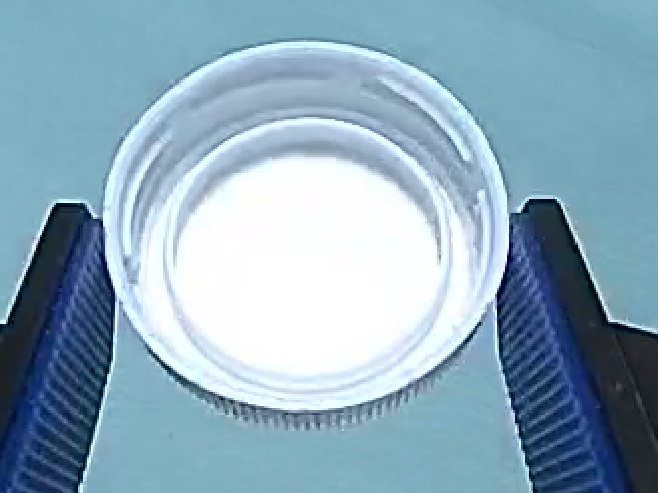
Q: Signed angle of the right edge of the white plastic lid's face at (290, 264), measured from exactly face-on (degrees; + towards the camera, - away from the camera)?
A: -3
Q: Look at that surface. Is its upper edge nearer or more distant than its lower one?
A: more distant
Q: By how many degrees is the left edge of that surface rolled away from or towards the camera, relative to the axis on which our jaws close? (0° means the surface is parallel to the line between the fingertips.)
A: towards by 3 deg
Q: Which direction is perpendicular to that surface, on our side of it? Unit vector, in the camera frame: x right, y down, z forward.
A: x=0.08, y=-0.36, z=-0.93
